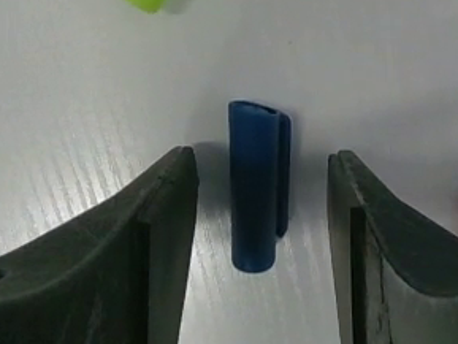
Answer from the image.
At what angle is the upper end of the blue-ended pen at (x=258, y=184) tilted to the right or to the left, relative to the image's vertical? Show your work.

Ends: upper (x=260, y=101); lower (x=256, y=271)
Result: 1° right

